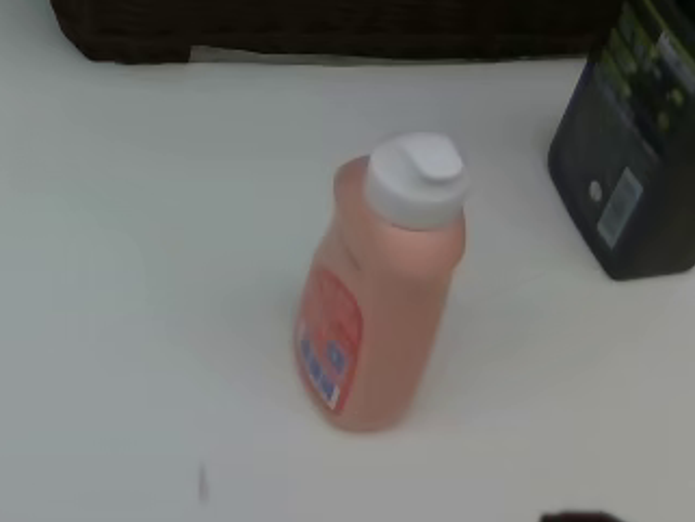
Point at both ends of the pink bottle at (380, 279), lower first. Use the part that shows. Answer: (340, 427) and (422, 130)
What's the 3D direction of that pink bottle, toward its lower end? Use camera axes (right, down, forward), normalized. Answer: [-0.17, 0.72, 0.67]
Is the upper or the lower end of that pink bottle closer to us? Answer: The upper end
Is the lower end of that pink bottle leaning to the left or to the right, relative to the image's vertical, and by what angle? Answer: 15 deg to the left
